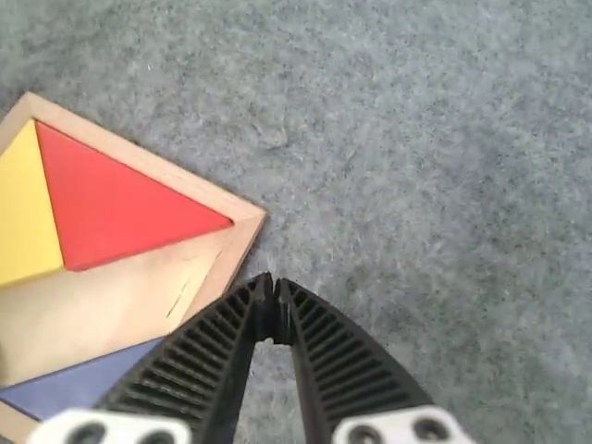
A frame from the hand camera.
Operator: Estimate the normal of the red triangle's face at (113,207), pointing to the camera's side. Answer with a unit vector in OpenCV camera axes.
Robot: [0.06, -0.25, -0.97]
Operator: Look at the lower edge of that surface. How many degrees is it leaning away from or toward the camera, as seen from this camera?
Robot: Toward the camera by 17°
